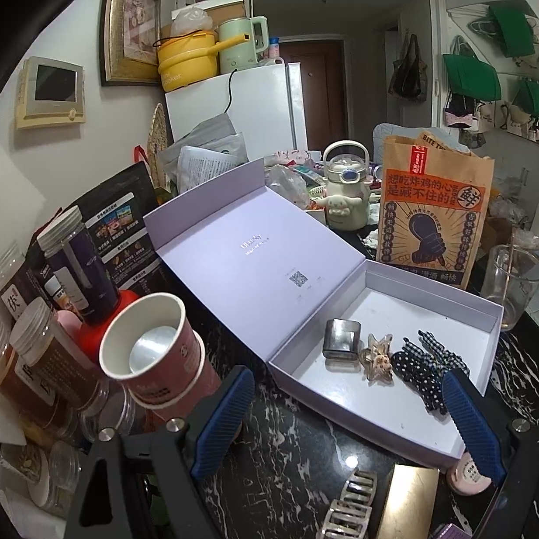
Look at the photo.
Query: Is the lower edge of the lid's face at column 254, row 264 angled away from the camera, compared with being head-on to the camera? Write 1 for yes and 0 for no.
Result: 0
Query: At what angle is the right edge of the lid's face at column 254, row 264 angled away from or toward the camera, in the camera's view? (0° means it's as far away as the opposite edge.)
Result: away by 3°
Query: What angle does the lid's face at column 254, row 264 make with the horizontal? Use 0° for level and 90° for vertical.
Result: 25°
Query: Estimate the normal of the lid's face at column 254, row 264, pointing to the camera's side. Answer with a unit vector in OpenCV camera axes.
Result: x=0.09, y=-0.59, z=-0.80
